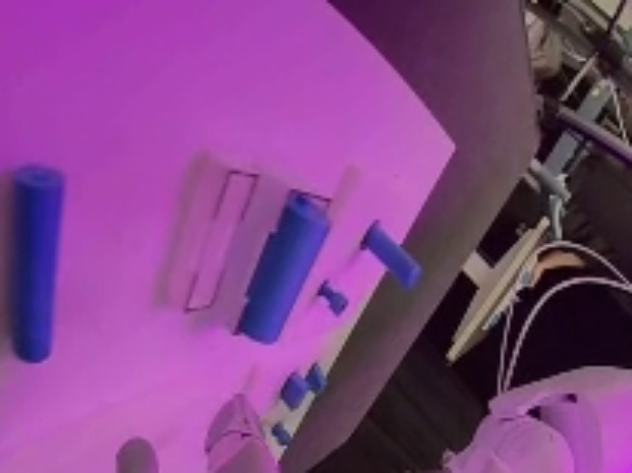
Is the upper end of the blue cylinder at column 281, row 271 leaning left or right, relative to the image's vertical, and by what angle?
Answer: right by 24°
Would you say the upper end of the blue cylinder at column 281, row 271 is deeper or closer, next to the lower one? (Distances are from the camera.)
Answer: closer
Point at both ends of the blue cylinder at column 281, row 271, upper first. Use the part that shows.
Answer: column 313, row 201 and column 252, row 340
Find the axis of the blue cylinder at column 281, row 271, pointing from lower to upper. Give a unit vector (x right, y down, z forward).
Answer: (0.48, -0.82, -0.32)
